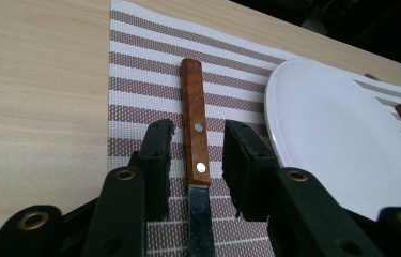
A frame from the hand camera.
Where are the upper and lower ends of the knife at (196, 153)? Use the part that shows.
(191, 58) and (201, 255)
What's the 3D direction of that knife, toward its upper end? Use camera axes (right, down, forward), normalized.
[-0.05, -0.88, 0.47]
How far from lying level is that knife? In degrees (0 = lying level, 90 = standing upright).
3°.
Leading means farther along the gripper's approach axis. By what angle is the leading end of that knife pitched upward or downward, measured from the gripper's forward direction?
45° up.
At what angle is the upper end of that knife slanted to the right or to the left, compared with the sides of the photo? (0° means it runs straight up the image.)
3° left.
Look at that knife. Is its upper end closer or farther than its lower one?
Farther.
